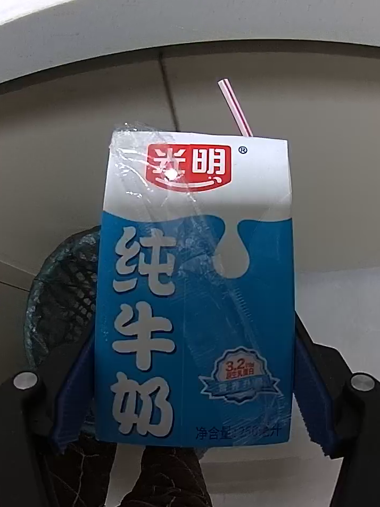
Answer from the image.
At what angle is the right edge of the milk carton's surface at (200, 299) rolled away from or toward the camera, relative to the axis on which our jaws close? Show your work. Normal (right, down, forward): (0.01, -0.18, -0.98)
Line between the fingertips: (1.00, 0.00, -0.02)
Result: 2° away from the camera
